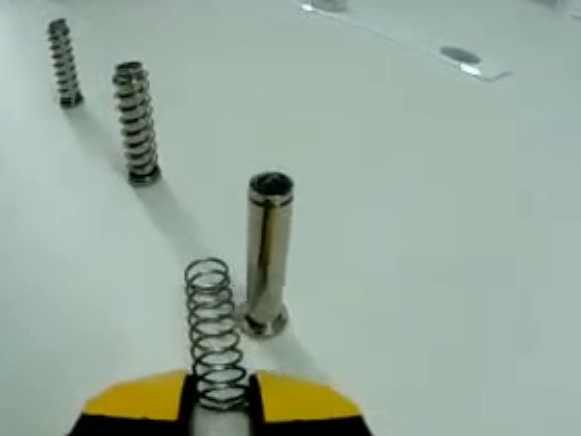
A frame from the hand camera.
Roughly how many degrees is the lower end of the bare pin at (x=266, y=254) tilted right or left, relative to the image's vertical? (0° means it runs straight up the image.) 3 degrees left
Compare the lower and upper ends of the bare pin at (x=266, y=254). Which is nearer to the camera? upper
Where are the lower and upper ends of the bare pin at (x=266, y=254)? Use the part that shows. (x=261, y=337) and (x=270, y=171)
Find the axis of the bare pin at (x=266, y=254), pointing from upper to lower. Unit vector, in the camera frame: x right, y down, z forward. [-0.07, 0.75, 0.66]
